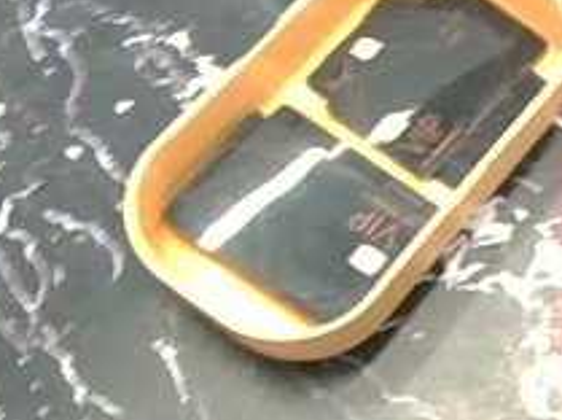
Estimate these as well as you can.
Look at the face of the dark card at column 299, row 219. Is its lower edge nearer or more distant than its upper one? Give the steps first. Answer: Normal (right, down, forward): x=-0.13, y=-0.39, z=-0.91
Result: Nearer.
